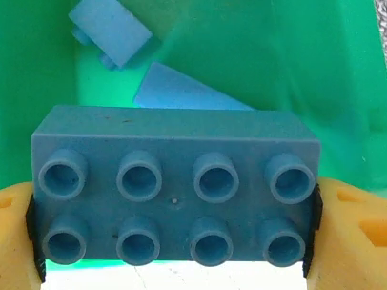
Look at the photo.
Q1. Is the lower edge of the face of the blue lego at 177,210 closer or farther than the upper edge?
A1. Farther.

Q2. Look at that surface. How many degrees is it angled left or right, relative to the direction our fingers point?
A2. 0°.

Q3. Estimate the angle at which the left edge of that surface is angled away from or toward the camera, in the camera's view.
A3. 2° toward.

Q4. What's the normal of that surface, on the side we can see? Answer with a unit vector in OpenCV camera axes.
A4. [0.06, 0.41, -0.91]

